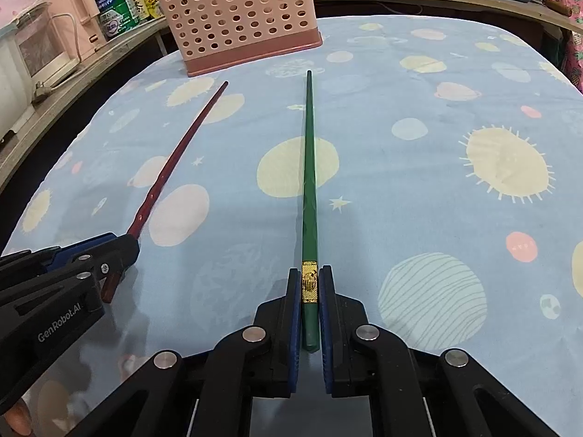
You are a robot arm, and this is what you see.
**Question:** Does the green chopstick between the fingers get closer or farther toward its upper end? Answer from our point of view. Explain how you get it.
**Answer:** Ends: upper (309, 71); lower (310, 352)
Axis, lower to upper (right, down, forward): [0.04, -0.78, 0.62]
Result: Farther.

